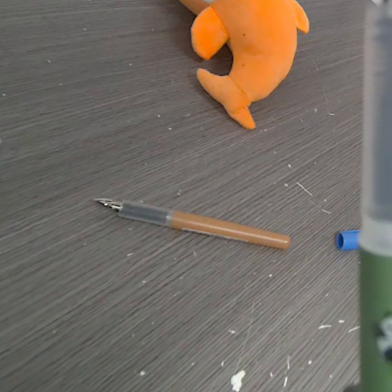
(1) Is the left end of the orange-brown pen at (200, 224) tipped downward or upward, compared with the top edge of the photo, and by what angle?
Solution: 12° upward.
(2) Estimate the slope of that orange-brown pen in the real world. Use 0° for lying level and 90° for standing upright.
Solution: 0°.
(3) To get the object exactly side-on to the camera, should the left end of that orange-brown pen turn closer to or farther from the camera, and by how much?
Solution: Turn it 1° farther from the camera.
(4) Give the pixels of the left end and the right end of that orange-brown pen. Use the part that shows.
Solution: (93, 202) and (290, 243)
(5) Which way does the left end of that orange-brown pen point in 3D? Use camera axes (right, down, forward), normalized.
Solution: [-0.97, -0.24, 0.00]
